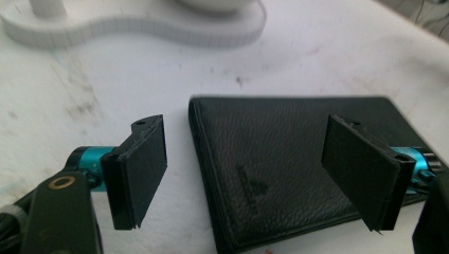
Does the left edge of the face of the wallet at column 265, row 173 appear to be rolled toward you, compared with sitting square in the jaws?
yes
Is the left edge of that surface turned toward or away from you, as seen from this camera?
toward
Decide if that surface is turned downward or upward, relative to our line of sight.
up
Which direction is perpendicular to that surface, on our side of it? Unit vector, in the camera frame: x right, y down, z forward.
[0.27, -0.57, -0.78]
